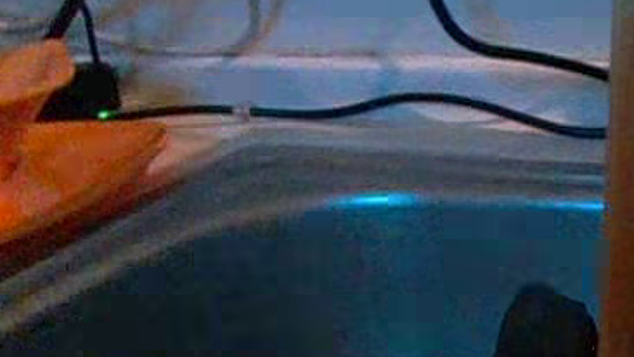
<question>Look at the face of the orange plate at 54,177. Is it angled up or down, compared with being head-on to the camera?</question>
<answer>up</answer>
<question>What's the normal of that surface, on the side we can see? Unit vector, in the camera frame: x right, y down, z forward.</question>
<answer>x=0.15, y=-0.63, z=-0.76</answer>
